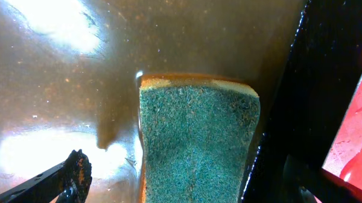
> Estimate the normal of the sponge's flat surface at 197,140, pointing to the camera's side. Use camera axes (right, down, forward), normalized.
x=0.09, y=0.32, z=-0.94
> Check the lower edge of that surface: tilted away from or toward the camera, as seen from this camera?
away
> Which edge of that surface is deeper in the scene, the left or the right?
right
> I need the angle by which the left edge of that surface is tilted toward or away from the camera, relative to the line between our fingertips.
7° toward
